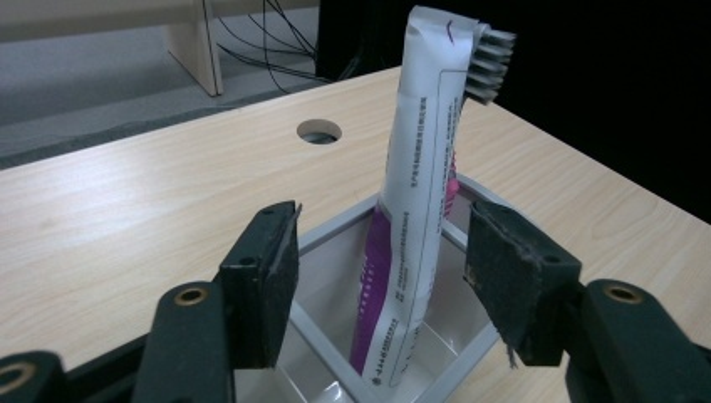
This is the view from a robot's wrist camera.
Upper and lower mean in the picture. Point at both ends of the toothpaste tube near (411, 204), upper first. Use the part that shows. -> (449, 10) and (374, 393)
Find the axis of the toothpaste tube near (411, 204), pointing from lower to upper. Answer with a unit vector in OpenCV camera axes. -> (0.11, -0.90, -0.43)
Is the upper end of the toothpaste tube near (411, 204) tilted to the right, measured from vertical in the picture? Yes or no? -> yes
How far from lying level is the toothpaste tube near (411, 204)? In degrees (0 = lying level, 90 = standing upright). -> 72°
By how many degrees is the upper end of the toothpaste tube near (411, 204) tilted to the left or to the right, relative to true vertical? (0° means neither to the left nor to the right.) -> left by 7°
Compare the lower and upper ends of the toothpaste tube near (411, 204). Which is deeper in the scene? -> lower
